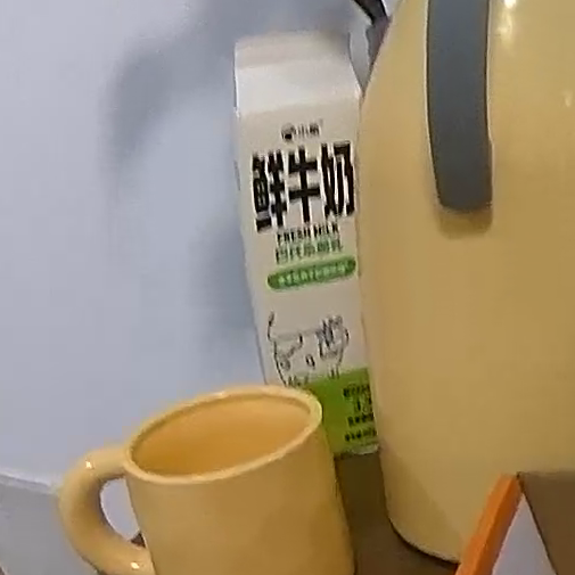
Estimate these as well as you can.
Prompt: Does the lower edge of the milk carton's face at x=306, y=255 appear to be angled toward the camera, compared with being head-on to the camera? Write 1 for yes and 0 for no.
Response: 0

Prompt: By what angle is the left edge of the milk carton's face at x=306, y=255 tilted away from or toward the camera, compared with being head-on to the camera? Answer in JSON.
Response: {"direction": "toward", "degrees": 4}

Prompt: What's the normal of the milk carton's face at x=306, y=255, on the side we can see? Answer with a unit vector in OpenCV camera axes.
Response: [0.06, 0.19, -0.98]

